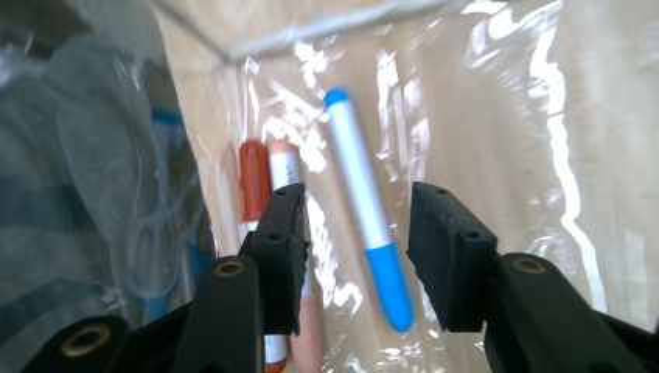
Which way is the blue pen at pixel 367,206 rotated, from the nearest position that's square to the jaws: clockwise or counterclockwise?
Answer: CCW
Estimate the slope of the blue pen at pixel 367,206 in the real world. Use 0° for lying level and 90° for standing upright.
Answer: 3 degrees
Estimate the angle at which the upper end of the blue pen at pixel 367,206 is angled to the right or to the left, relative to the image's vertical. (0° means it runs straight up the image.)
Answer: 16 degrees left
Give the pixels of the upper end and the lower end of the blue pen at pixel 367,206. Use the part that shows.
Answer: 334,88 and 403,332
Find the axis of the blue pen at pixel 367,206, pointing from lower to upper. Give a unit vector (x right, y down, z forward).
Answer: x=-0.26, y=-0.96, z=0.10
